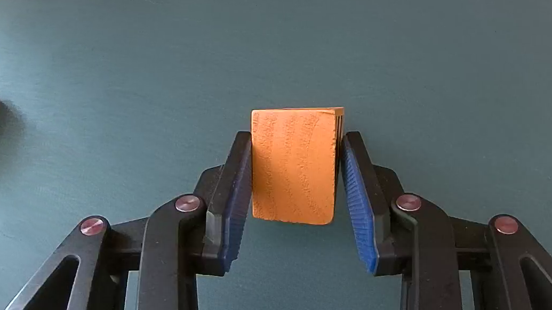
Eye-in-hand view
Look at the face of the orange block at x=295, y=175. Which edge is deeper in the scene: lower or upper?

lower

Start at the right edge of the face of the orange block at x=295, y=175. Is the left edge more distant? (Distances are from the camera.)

yes

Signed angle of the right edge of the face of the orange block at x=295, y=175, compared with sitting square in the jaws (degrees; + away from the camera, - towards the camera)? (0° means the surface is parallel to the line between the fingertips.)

-15

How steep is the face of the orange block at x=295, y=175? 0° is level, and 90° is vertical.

42 degrees

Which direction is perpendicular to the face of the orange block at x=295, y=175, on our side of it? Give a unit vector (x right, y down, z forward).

(-0.31, 0.26, -0.91)

